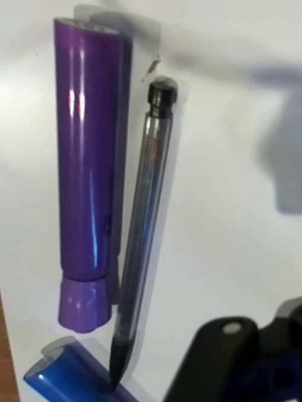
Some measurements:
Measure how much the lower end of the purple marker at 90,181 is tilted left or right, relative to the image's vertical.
left by 1 degree

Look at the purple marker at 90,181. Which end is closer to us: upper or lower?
the upper end

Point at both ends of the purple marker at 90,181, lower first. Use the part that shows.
87,333 and 93,22

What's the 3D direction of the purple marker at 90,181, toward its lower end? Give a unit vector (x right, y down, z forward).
(-0.07, 0.91, 0.40)

